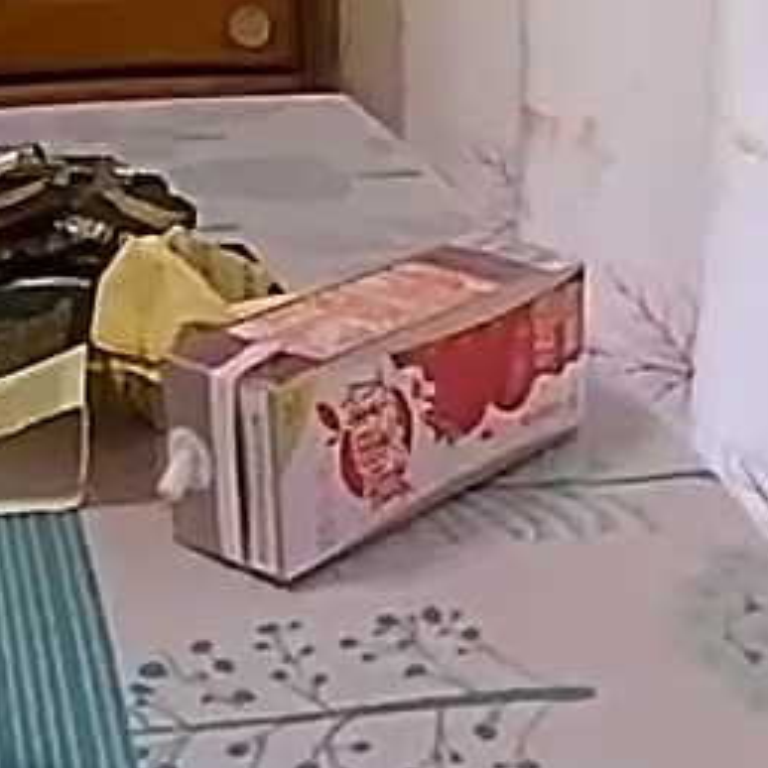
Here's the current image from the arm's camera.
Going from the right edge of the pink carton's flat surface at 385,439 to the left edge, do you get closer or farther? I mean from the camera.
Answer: Closer
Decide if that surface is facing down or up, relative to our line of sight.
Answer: Down
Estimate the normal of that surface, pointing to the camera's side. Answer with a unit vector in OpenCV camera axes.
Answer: (0.78, 0.18, -0.60)
